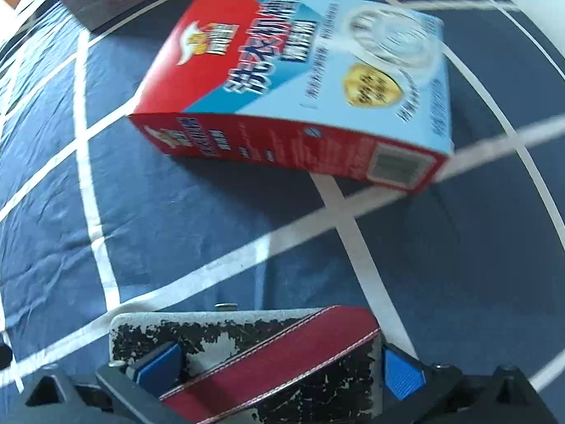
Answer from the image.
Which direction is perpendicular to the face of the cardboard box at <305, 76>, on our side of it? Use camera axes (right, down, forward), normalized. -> [-0.11, -0.24, -0.96]
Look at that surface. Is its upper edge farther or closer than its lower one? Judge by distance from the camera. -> Farther.
